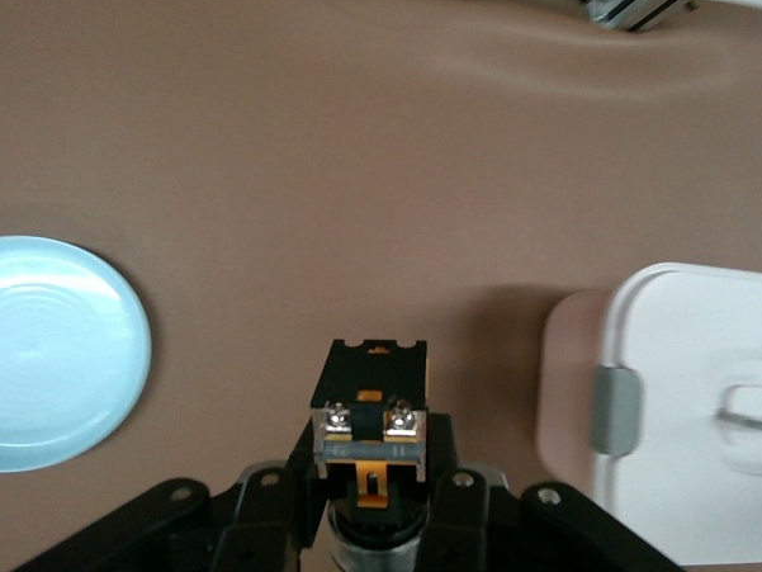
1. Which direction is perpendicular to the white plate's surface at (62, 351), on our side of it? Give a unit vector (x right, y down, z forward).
x=0.19, y=0.00, z=-0.98
